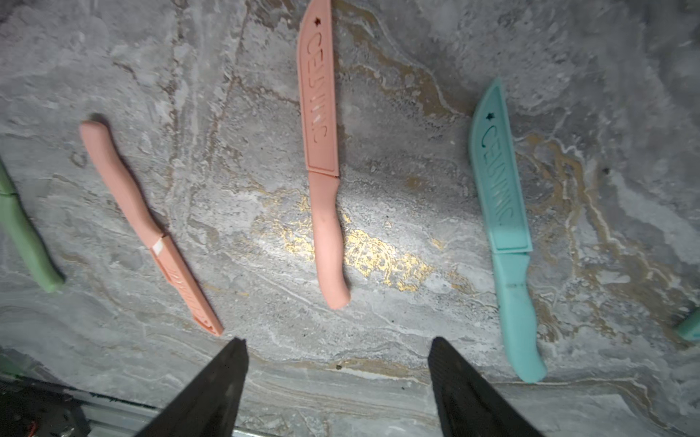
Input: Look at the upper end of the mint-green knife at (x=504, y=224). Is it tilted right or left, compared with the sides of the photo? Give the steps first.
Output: Ends: upper (x=483, y=83); lower (x=528, y=382)
Result: Left.
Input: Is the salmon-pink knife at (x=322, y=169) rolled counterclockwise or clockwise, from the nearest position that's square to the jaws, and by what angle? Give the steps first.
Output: Ends: upper (x=310, y=0); lower (x=331, y=309)
Axis, lower to upper (right, down, forward): x=-0.04, y=-0.95, z=-0.30
Fingers: x=-0.03, y=-0.46, z=0.89
Result: 3° counterclockwise.
